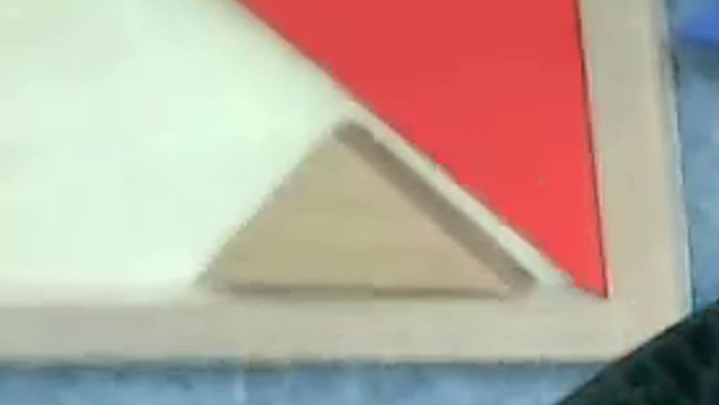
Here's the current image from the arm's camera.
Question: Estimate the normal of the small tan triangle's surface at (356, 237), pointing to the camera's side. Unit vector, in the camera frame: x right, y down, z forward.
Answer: x=-0.40, y=0.36, z=-0.84

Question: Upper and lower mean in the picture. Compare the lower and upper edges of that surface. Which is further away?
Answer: Lower

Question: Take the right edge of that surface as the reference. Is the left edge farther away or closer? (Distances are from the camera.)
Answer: Farther away

